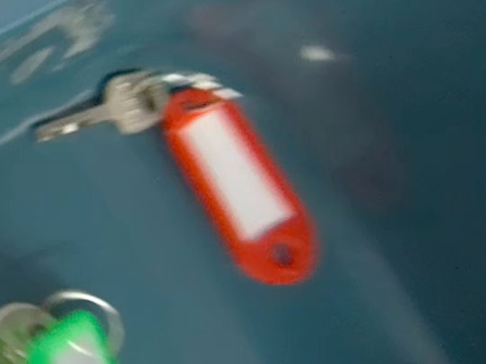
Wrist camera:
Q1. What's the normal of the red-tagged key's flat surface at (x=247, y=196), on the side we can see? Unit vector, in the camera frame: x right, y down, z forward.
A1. [0.55, -0.01, -0.84]

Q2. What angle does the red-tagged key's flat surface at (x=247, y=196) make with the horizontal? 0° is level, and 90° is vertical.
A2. 10 degrees

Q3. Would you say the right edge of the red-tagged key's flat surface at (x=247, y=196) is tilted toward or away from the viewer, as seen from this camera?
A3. away from the viewer

